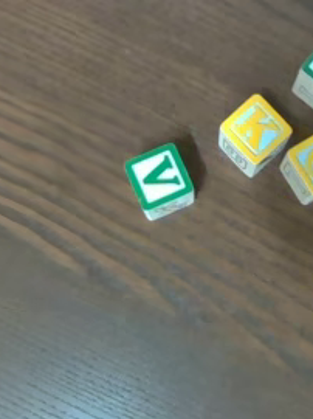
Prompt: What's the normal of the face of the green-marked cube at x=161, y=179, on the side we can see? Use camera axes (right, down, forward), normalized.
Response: x=-0.08, y=-0.18, z=-0.98

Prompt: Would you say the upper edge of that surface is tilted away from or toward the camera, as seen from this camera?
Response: away from the camera

